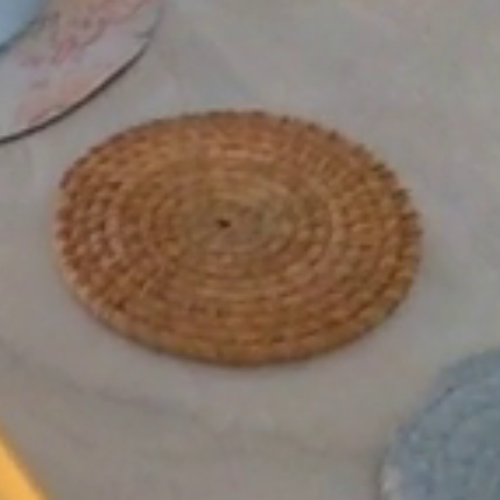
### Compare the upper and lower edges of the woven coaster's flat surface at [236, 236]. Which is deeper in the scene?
Upper.

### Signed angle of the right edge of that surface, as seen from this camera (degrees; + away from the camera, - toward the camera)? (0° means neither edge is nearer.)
7

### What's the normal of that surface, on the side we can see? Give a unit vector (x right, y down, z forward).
x=0.10, y=-0.70, z=-0.71

